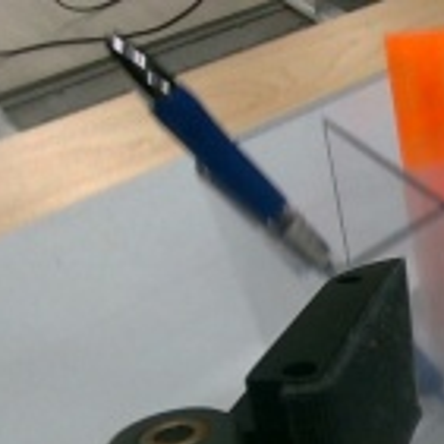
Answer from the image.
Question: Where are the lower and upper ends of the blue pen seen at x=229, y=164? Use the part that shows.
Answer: x=327, y=270 and x=110, y=37

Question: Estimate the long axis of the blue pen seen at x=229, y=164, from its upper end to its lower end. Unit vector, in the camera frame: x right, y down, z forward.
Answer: x=0.65, y=0.69, z=0.32

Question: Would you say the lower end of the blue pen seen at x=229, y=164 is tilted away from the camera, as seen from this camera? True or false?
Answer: True

